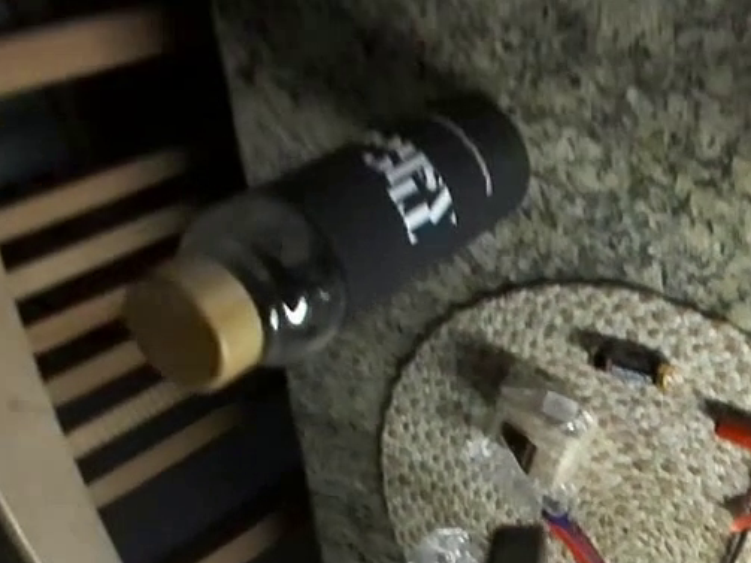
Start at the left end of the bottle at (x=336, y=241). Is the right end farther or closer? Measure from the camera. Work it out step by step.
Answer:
Ends: right (x=513, y=125); left (x=150, y=363)
Axis, left to right (right, down, forward): [0.63, -0.46, 0.63]
Result: Farther.
